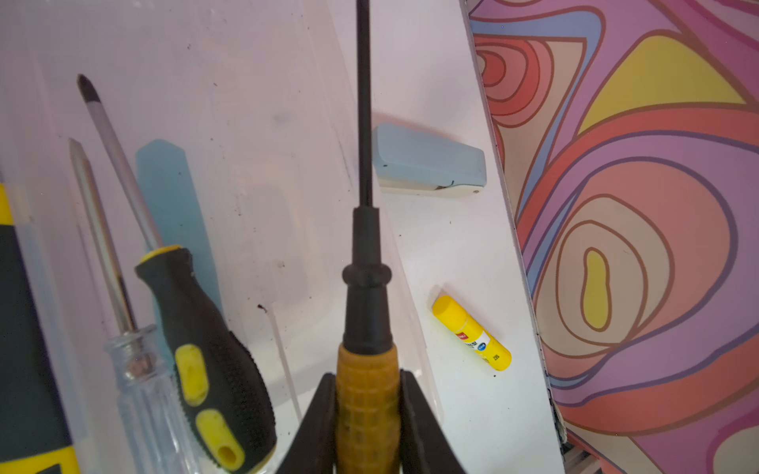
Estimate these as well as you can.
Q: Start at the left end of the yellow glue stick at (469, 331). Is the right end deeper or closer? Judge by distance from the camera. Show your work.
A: Ends: right (508, 367); left (436, 300)
Axis, left to right (right, down, forward): (0.74, 0.64, 0.20)
Result: Deeper.
